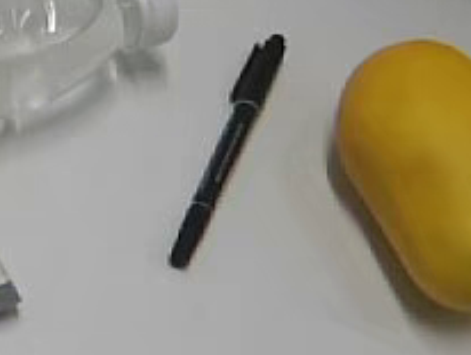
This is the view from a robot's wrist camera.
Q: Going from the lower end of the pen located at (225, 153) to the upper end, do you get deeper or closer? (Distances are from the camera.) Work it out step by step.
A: Ends: upper (276, 34); lower (176, 268)
Axis, lower to upper (right, down, forward): (0.26, -0.67, 0.69)
Result: Deeper.
